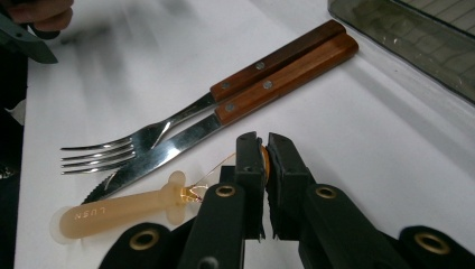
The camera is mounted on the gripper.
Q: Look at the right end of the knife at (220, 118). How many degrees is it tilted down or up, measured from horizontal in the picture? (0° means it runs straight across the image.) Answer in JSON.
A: {"direction": "up", "degrees": 31}
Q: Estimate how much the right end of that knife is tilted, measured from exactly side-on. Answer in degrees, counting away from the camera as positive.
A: -5
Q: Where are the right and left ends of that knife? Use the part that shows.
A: (353, 37) and (82, 202)
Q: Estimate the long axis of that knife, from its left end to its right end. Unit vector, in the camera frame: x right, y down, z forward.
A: x=0.86, y=-0.52, z=-0.03
